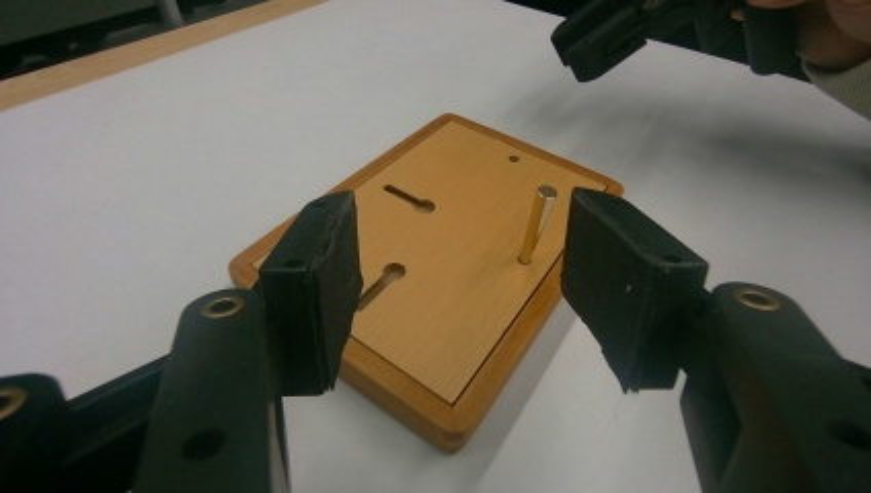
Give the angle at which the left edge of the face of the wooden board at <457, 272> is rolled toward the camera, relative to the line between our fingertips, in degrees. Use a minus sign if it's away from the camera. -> 4
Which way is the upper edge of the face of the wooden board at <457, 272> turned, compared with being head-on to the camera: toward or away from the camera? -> away
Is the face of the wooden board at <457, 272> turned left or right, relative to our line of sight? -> right
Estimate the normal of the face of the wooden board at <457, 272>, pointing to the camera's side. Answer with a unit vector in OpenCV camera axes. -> (0.07, -0.69, -0.72)
